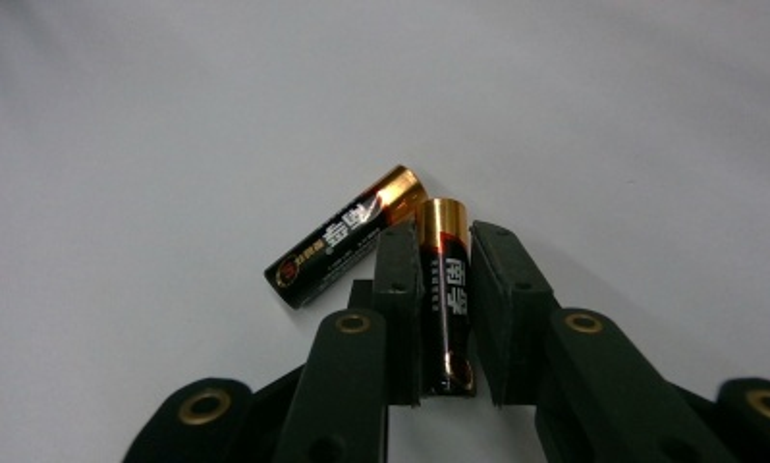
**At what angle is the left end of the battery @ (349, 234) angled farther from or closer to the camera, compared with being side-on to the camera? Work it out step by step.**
Ends: left (280, 294); right (416, 176)
Axis, right to left (right, down, forward): x=-0.74, y=0.65, z=-0.17
Result: Closer to the camera by 6 degrees

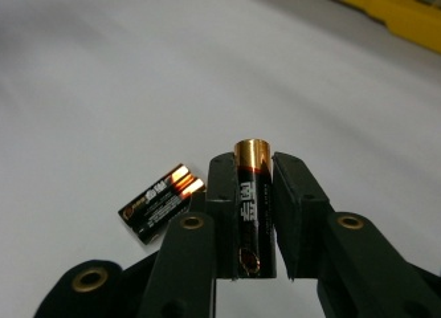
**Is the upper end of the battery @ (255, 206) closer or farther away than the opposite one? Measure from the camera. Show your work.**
Ends: upper (253, 139); lower (257, 277)
Axis, lower to upper (right, down, forward): x=0.03, y=-0.89, z=0.46
Result: Farther away

